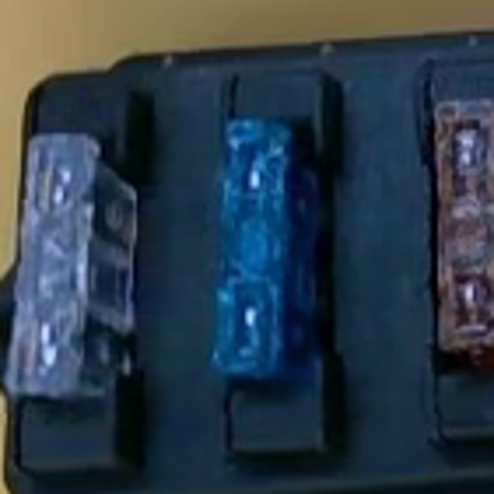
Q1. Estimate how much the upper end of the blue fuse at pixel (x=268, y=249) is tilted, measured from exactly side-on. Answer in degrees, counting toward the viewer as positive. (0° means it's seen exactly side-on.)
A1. -13

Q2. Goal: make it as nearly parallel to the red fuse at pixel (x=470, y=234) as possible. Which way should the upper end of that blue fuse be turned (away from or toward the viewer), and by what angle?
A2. turn it 4 deg away from the viewer

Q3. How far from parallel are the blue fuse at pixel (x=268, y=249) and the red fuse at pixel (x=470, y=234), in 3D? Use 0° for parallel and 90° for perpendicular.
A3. 4 deg

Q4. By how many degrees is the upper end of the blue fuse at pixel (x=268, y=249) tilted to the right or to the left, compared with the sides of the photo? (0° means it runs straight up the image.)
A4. 0 deg

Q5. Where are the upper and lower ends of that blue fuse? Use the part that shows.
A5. (x=268, y=121) and (x=270, y=379)

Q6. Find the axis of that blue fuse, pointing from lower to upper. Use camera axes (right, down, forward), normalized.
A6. (-0.02, -0.97, 0.22)

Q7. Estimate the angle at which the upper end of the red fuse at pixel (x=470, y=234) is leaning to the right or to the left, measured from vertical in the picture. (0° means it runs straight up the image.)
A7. 2 deg left

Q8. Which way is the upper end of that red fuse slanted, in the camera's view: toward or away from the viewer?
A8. away

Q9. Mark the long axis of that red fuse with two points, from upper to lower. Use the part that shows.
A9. (x=465, y=102) and (x=475, y=368)

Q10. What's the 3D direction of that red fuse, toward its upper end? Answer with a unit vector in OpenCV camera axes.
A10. (0.01, -0.96, 0.29)

